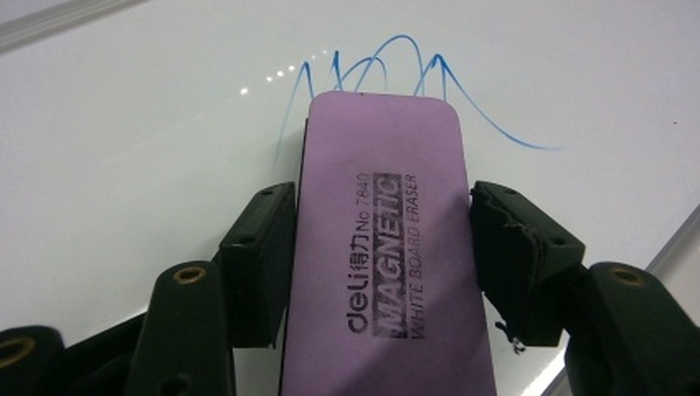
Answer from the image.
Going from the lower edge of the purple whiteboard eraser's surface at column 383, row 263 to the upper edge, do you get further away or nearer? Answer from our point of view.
Further away.

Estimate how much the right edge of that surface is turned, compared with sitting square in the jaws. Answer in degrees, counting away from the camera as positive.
3

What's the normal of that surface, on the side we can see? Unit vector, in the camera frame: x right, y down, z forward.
x=0.05, y=-0.45, z=-0.89

